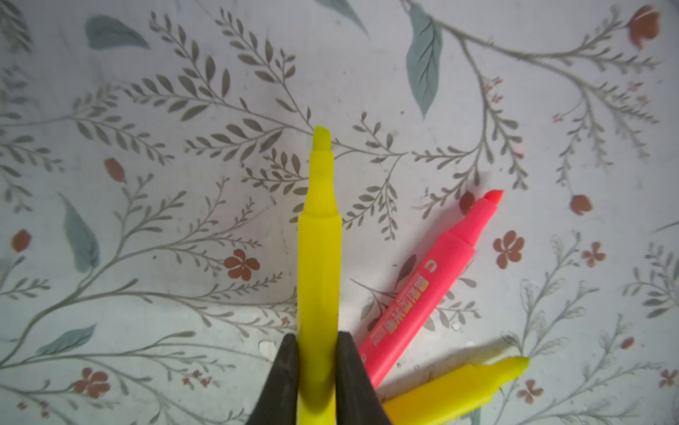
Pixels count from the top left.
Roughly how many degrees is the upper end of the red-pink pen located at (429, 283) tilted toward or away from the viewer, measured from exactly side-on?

0 deg

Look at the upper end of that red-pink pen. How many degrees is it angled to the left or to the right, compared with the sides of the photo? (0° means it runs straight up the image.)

right by 36 deg

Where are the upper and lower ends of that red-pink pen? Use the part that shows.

(498, 188) and (363, 375)

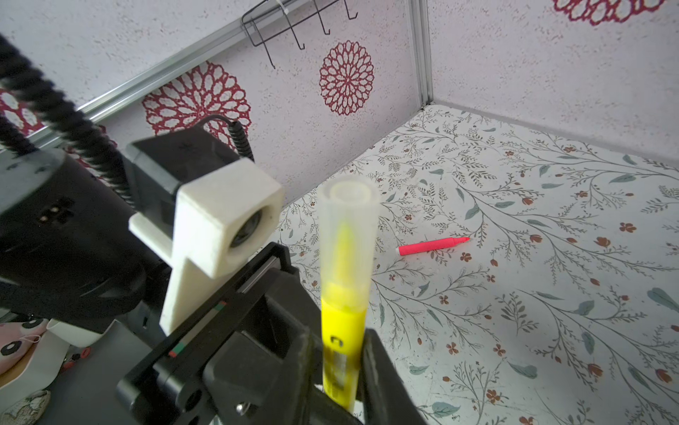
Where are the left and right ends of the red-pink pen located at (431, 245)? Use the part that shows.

(396, 251) and (469, 239)

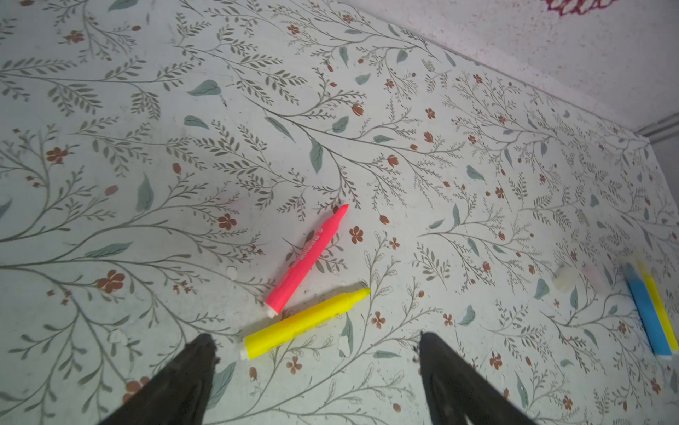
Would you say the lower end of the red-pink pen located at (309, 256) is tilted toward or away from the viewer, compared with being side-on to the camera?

toward

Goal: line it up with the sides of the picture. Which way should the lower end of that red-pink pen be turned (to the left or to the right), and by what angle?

turn it right by 36 deg

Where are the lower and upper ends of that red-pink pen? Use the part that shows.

(267, 314) and (346, 204)

